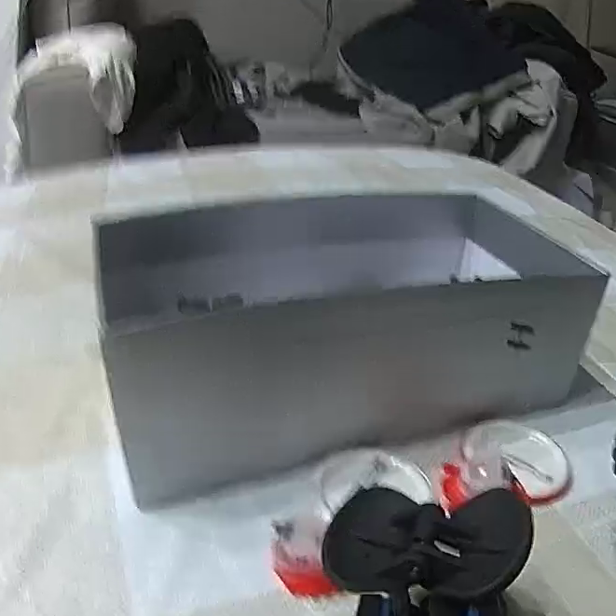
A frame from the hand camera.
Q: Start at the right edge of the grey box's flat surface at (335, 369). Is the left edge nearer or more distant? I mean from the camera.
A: Nearer.
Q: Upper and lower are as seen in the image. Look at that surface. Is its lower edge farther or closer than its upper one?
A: Farther.
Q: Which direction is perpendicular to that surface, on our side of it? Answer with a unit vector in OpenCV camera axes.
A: x=0.35, y=0.44, z=-0.83
